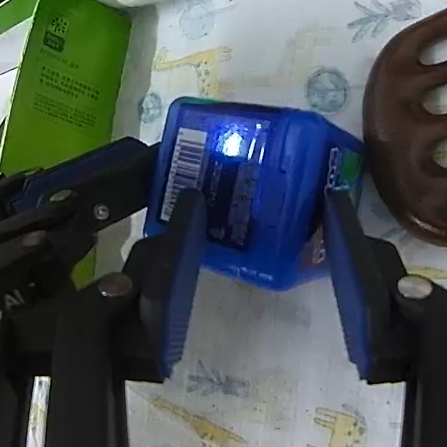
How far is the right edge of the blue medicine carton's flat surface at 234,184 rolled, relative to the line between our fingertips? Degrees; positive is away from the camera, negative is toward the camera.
-29
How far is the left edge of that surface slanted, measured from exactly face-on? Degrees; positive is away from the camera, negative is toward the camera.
33
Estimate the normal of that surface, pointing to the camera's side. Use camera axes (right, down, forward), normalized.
x=-0.56, y=0.07, z=-0.82
